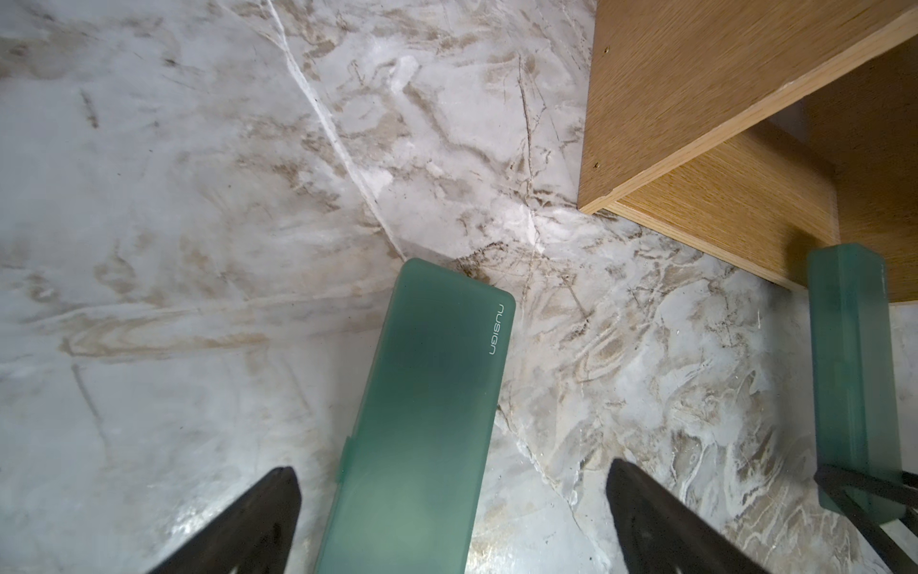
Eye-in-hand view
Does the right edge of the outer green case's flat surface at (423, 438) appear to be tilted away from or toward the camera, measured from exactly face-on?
Away.
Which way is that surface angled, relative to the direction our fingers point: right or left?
Right.
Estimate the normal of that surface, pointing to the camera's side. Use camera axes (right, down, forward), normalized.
[0.36, -0.19, -0.92]
